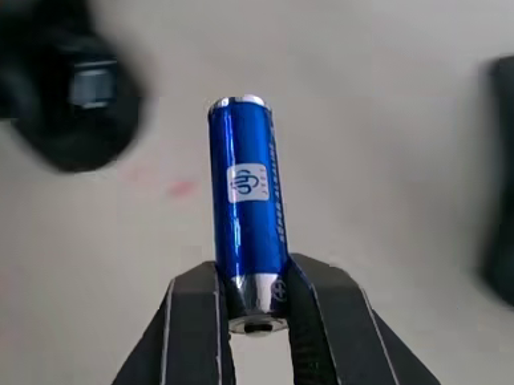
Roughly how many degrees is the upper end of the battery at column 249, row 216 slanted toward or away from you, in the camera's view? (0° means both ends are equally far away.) Away from me by 30°
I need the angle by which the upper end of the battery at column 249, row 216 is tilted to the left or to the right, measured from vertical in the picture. To the left by 5°
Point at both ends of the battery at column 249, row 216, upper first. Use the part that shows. column 239, row 96 and column 258, row 334
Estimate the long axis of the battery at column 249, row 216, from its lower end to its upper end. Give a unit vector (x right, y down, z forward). (-0.08, -0.86, 0.51)
